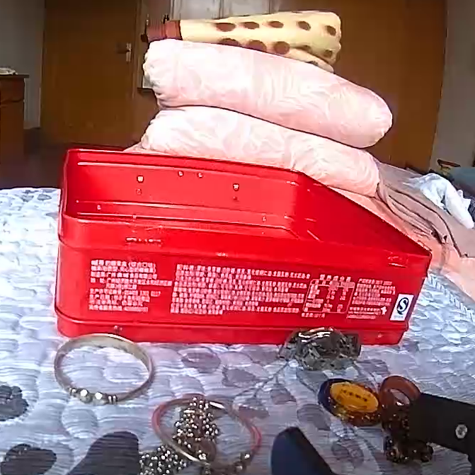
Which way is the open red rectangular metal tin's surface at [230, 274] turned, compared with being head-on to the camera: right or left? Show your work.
Normal (right, down, forward): [0.33, 0.34, -0.88]
Result: Right
